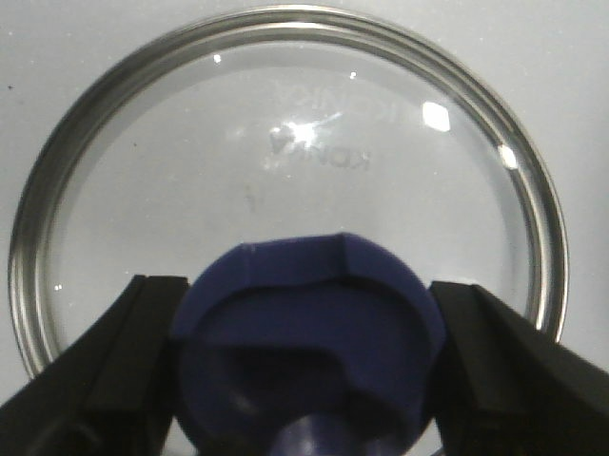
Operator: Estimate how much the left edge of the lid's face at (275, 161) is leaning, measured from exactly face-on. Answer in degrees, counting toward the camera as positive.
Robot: 0
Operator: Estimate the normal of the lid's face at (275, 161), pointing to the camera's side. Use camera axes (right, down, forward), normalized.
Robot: x=0.07, y=0.18, z=-0.98
